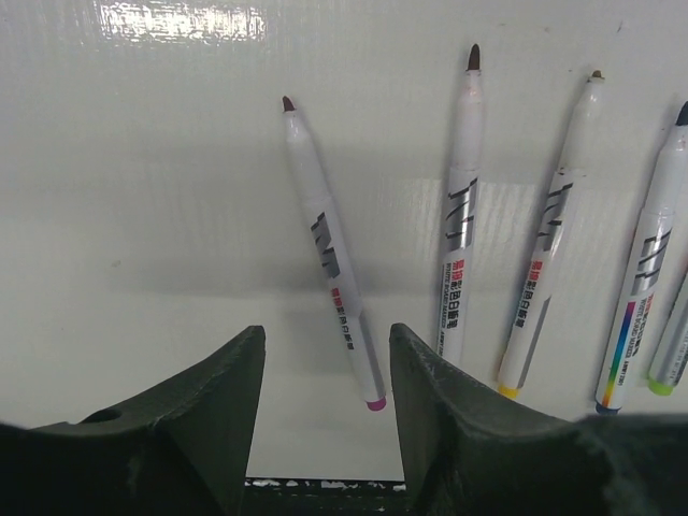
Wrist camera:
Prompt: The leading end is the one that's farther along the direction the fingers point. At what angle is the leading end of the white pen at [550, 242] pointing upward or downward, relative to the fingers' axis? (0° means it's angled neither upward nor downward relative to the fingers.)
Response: 69° upward.

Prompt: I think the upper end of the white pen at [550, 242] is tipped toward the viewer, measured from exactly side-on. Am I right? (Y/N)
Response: Y

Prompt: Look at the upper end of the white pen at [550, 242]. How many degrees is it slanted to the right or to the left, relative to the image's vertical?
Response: 16° to the right.

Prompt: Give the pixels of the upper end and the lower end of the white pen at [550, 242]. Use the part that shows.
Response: [597, 71] and [507, 396]

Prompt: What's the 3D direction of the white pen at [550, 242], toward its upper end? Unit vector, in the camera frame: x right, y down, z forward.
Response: [0.04, -0.90, -0.43]

